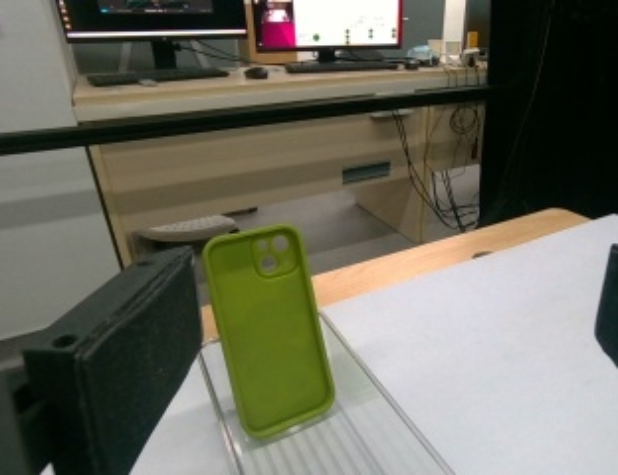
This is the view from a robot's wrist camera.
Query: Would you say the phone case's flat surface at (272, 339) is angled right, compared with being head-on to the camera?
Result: yes
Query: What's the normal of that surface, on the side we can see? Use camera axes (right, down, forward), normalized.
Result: [0.31, -0.04, -0.95]
